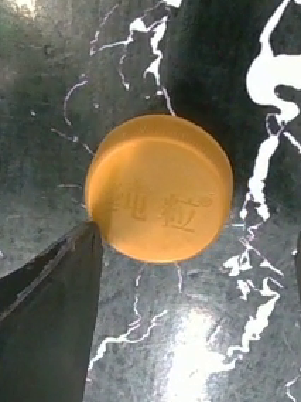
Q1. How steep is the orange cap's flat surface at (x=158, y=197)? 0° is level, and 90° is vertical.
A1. 2 degrees.

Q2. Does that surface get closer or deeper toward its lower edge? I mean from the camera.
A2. Deeper.

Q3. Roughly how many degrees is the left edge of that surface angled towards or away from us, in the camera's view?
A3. 7 degrees away.

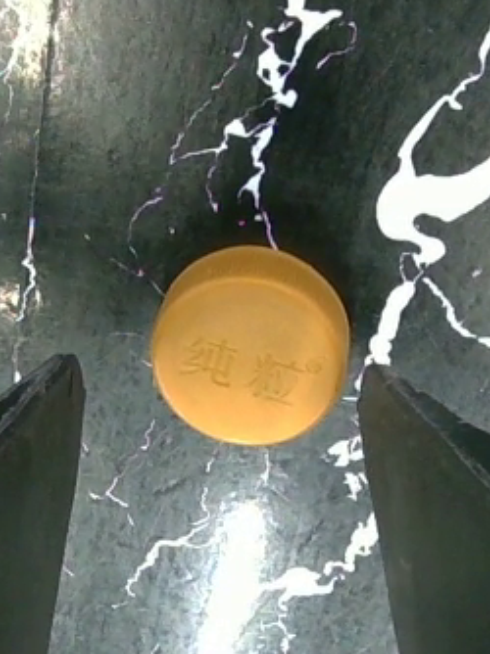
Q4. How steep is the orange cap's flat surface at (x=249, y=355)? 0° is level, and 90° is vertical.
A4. 6 degrees.

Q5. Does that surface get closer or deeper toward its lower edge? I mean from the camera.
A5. Deeper.

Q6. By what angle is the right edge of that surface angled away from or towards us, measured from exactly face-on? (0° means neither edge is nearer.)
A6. 7 degrees towards.

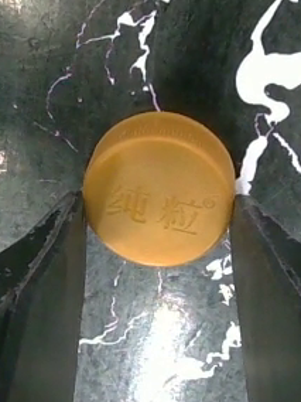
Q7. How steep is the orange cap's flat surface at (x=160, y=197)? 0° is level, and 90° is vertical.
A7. 4 degrees.

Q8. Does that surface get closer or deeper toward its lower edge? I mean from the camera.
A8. Deeper.

